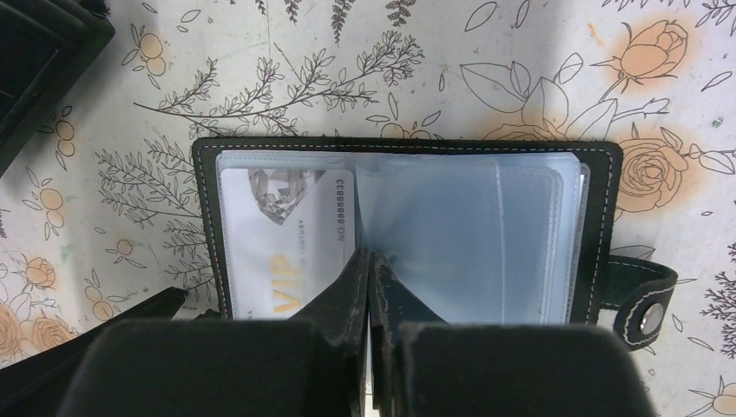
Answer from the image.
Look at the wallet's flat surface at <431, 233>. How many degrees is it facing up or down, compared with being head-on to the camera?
down by 17 degrees
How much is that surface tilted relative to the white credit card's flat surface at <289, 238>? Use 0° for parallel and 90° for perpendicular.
1 degree
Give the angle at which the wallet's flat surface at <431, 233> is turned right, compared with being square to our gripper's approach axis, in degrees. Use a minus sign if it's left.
-12
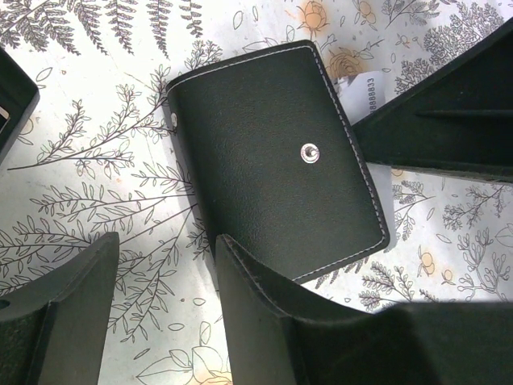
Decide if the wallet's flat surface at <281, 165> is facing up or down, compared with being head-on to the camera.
up
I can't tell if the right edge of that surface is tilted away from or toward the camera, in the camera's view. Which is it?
away
